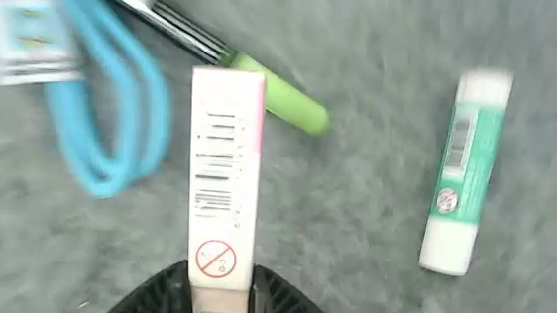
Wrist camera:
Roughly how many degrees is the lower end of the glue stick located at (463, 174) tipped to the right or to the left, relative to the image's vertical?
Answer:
13° to the left
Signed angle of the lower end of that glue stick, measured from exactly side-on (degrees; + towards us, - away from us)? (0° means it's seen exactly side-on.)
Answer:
-1
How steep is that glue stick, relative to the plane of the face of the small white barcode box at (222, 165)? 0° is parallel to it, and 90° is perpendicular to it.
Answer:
5°
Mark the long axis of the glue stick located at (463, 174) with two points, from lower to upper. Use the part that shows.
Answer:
(440, 272) and (487, 69)
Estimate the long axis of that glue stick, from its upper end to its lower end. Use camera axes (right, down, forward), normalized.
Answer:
[-0.15, 0.99, 0.04]
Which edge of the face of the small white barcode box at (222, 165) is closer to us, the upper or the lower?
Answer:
The upper edge
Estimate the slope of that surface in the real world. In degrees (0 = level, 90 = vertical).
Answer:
10°
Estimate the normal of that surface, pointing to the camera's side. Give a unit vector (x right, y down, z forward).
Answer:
[0.05, 0.14, -0.99]
